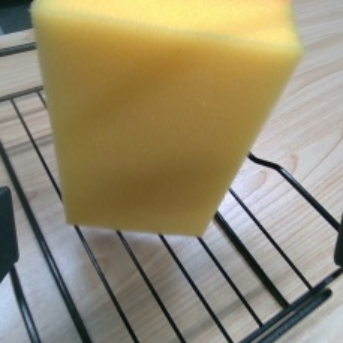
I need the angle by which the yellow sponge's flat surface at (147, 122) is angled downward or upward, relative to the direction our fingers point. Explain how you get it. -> Normal (right, down, forward): x=0.02, y=0.79, z=-0.62
Fingers: x=-0.08, y=-0.28, z=0.96
Result: down by 36 degrees
